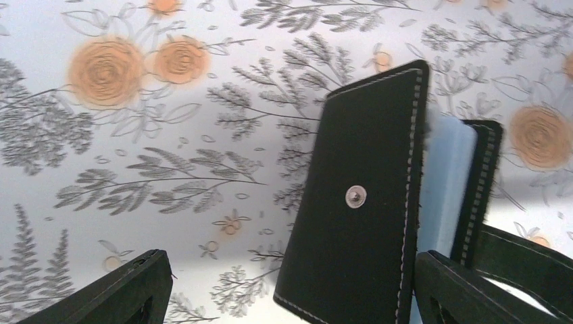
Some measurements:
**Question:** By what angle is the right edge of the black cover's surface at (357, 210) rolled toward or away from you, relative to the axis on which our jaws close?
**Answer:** Toward by 47°

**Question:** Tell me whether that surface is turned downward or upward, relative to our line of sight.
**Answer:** Up

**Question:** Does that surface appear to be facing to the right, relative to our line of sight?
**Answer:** No

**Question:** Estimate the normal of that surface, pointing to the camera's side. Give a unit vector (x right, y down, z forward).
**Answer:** x=-0.75, y=-0.30, z=-0.59

